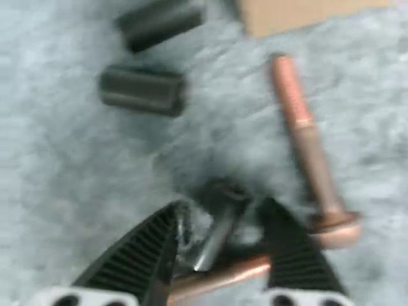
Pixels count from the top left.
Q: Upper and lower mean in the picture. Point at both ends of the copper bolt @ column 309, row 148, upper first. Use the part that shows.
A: column 279, row 55 and column 342, row 247
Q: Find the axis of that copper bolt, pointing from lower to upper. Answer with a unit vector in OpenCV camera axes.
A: [-0.33, -0.95, -0.02]
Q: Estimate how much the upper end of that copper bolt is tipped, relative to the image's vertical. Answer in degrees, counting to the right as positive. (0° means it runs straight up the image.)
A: -18
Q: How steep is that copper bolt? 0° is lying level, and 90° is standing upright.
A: 0°
